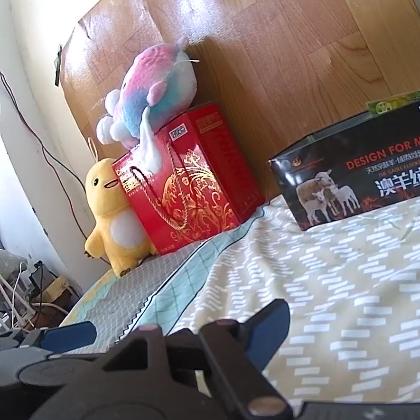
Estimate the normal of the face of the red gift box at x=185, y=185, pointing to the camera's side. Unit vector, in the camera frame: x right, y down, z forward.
[-0.49, 0.40, -0.77]
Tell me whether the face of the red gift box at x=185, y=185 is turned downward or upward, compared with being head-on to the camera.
down
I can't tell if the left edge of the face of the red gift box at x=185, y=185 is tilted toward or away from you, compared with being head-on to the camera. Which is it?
away
